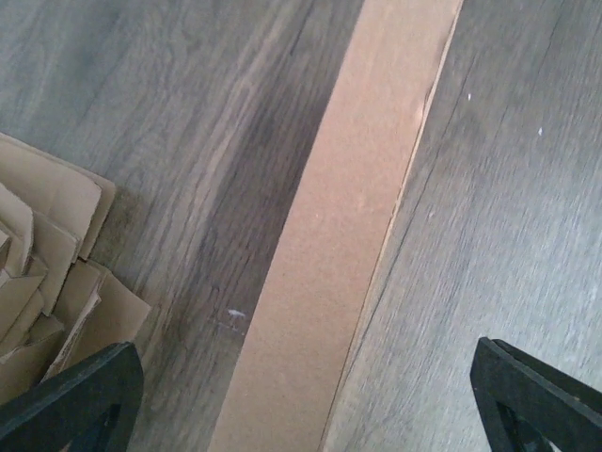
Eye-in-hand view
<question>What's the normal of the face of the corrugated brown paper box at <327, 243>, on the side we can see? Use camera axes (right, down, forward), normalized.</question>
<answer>x=-0.30, y=-0.20, z=-0.93</answer>
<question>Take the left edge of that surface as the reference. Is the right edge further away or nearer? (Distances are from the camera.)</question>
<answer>nearer</answer>
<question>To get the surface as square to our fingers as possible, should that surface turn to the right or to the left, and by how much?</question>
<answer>turn it 20 degrees to the right</answer>
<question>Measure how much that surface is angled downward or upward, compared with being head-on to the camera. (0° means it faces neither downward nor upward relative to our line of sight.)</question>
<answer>9 degrees upward</answer>
